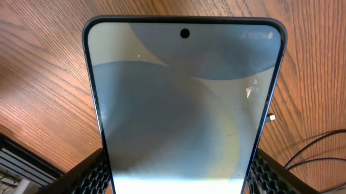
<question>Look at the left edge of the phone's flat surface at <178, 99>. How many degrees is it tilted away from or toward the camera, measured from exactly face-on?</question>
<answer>away from the camera by 1°</answer>
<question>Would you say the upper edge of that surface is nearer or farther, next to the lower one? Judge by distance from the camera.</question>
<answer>nearer</answer>
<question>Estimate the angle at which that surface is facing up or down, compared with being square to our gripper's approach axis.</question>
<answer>up by 3°</answer>
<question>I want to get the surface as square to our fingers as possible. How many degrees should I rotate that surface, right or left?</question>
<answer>turn it right by 2°</answer>
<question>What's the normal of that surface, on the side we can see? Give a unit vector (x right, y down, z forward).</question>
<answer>(-0.04, 0.39, -0.92)</answer>
